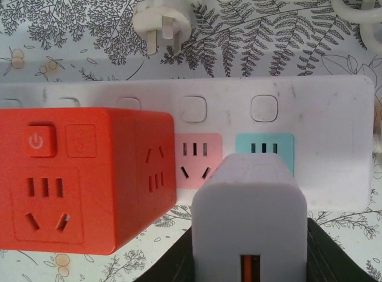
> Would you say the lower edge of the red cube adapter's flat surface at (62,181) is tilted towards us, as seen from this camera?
no
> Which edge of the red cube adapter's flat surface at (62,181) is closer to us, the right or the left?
right
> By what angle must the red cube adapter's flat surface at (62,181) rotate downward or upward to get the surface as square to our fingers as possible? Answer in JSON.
{"turn": "down", "degrees": 20}
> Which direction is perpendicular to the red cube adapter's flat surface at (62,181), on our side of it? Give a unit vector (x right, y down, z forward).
[-0.33, 0.08, -0.94]
